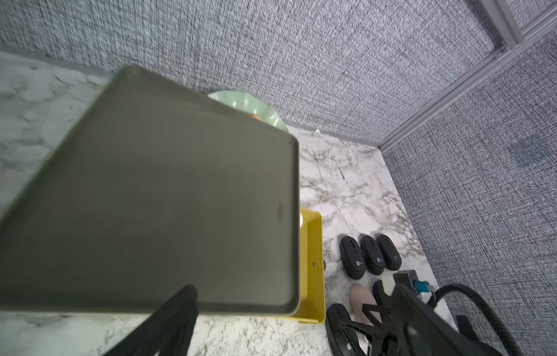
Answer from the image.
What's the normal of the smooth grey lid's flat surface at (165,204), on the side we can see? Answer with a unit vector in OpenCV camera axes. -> x=0.44, y=-0.38, z=-0.81
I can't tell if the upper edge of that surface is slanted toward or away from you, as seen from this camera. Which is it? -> Away from me
